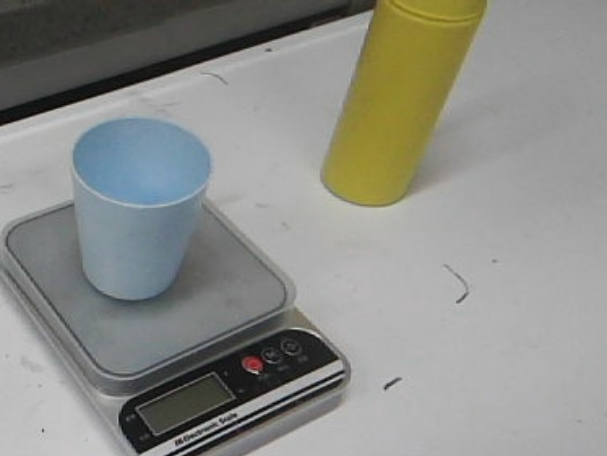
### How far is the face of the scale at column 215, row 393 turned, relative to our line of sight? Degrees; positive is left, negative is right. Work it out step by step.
Normal (right, down, forward): [0.30, -0.67, -0.67]
Result: -16

